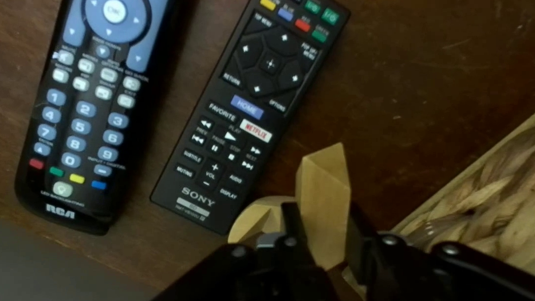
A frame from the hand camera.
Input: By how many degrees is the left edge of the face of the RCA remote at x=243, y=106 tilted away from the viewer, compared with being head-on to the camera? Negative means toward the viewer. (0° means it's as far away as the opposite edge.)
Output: -1
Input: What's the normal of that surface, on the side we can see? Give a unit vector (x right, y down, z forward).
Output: [0.08, 0.22, -0.97]
